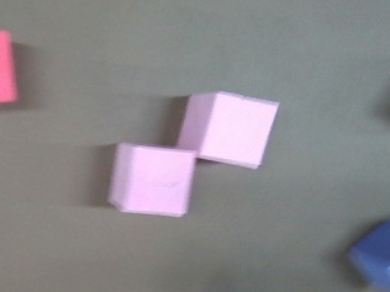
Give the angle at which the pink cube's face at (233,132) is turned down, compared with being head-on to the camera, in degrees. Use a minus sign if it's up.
4
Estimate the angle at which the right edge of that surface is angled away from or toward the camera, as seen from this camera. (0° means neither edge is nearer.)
Away by 26 degrees
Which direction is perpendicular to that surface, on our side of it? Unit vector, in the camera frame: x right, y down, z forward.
[0.37, 0.08, -0.92]
